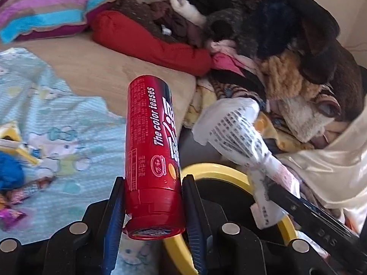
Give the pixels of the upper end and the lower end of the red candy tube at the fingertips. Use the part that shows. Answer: (148, 75) and (156, 240)
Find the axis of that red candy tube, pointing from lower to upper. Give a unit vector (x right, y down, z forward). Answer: x=-0.11, y=-0.86, z=0.50
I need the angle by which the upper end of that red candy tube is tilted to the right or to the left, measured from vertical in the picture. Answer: 3 deg to the left
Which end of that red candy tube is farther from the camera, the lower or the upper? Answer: The upper end
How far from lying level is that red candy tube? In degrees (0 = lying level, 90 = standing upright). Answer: 19 deg
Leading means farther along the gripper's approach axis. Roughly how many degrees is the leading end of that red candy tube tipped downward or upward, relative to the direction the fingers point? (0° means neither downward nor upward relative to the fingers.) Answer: 42 deg upward
